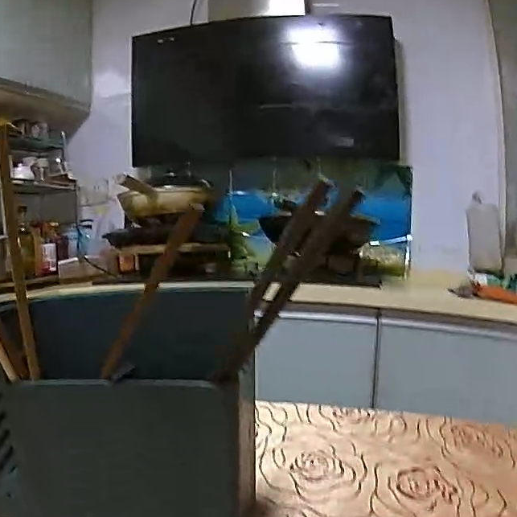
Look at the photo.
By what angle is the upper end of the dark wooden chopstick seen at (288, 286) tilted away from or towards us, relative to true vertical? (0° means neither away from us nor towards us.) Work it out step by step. Ends: upper (356, 188); lower (222, 386)
Axis, lower to upper (right, down, forward): x=0.47, y=-0.80, z=-0.38
Up: x=-0.01, y=-1.00, z=-0.02
Result: towards by 23°
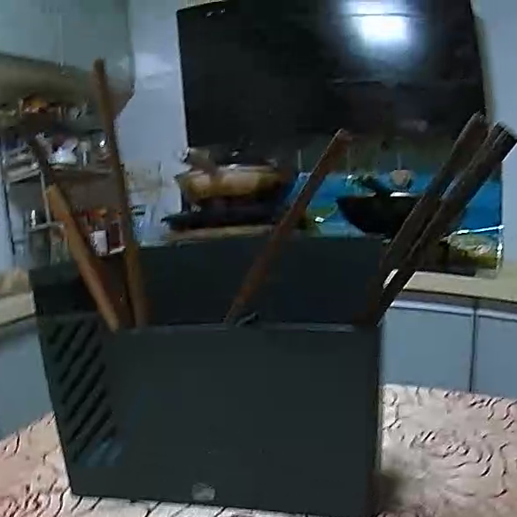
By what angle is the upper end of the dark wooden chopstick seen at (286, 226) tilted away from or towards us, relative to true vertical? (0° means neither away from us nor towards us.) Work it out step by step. Ends: upper (347, 132); lower (227, 324)
Axis, lower to upper (right, down, forward): x=0.44, y=-0.80, z=-0.41
Up: x=-0.06, y=-1.00, z=-0.03
Result: towards by 25°
